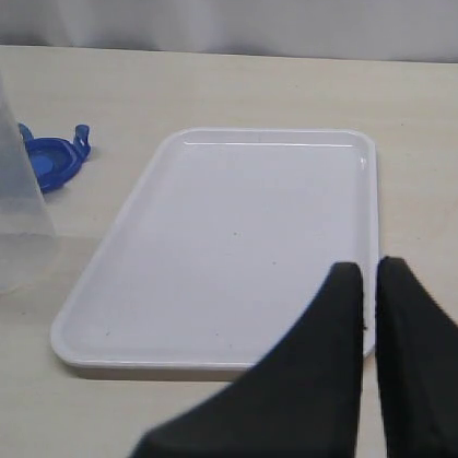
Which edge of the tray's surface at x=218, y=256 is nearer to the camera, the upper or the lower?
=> lower
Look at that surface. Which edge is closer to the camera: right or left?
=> right
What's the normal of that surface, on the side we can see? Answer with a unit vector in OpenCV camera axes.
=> [-0.13, -0.76, -0.63]
